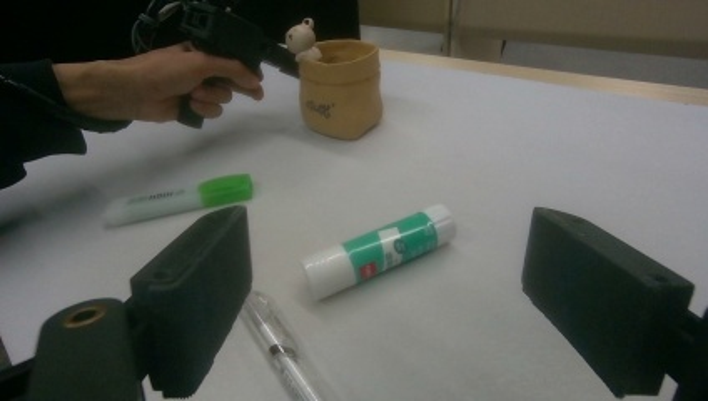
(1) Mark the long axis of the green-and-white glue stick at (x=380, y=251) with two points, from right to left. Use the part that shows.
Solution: (x=453, y=220) and (x=308, y=282)
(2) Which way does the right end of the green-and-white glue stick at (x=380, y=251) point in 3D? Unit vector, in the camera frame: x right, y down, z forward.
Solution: [0.90, -0.34, 0.26]
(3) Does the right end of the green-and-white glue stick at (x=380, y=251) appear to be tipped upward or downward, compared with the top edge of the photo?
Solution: Up.
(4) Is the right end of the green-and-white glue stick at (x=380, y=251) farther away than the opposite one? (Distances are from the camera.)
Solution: Yes.
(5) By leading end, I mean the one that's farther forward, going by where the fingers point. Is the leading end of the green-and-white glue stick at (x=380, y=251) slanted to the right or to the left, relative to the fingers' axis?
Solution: Right.
